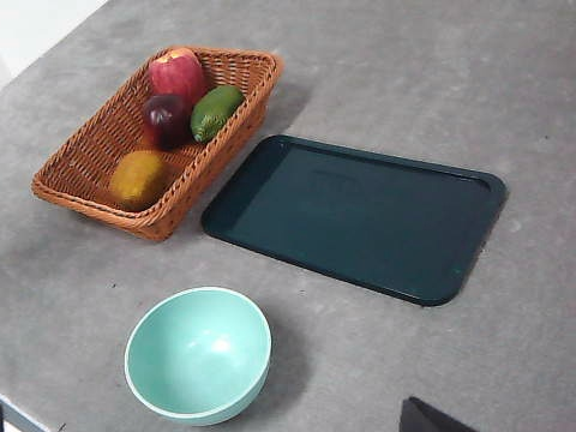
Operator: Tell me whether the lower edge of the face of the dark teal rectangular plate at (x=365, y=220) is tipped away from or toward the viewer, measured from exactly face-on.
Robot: toward
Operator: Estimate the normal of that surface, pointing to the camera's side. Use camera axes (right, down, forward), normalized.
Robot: (-0.14, -0.70, -0.70)
